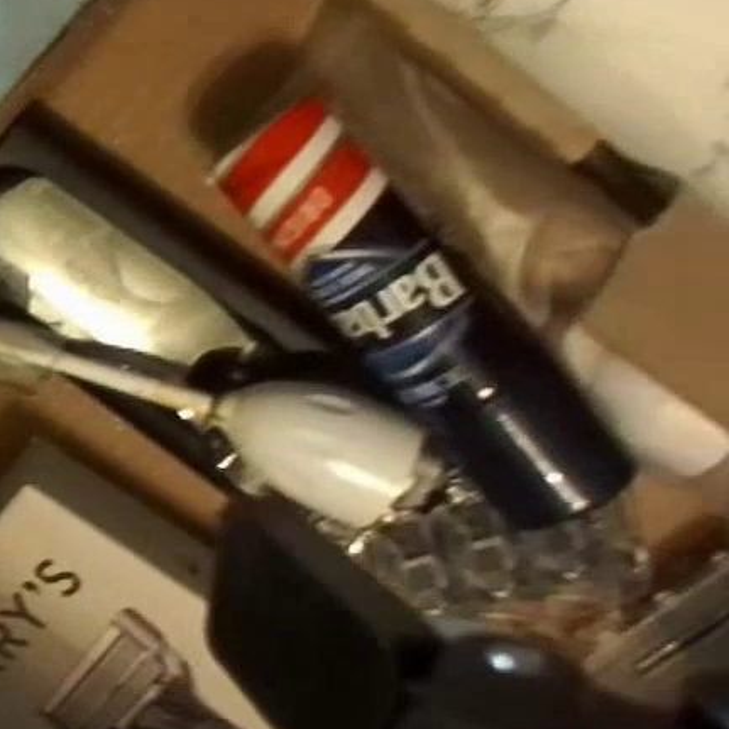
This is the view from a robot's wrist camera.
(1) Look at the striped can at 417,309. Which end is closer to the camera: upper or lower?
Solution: Upper
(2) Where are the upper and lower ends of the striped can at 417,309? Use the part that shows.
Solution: 260,129 and 592,508
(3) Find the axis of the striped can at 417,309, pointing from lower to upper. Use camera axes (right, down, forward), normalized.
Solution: (-0.59, -0.78, -0.21)
